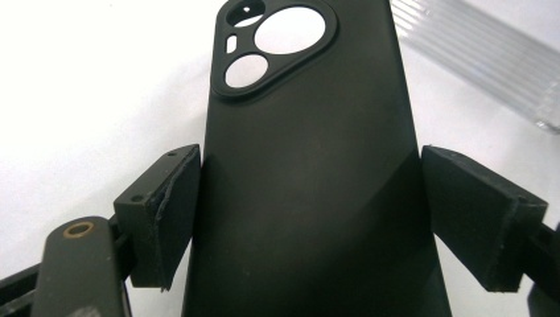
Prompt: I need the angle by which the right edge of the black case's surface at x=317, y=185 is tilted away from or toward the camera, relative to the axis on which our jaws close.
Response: toward by 4°

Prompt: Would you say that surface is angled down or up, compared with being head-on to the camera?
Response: up

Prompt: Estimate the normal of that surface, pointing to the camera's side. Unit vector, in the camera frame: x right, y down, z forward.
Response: [-0.07, -0.37, -0.93]

